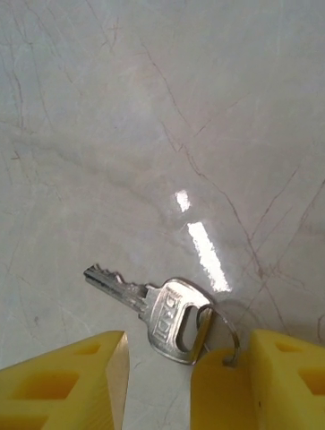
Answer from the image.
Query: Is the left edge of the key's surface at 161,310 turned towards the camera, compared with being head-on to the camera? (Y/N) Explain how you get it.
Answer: Normal (right, down, forward): [-0.55, -0.06, -0.83]
Result: N
